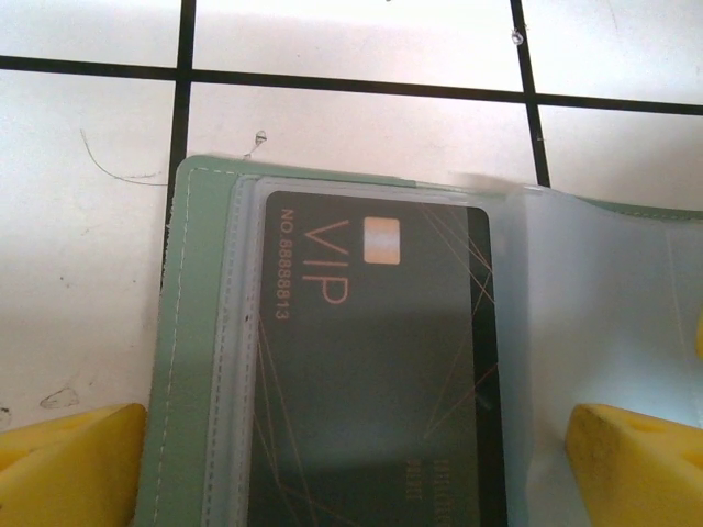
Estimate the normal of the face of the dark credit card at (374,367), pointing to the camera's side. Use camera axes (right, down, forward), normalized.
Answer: (0.19, -0.27, -0.94)
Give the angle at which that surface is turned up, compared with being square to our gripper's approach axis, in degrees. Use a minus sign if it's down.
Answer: 42
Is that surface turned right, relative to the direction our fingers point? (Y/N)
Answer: Y
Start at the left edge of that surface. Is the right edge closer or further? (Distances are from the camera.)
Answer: Further.
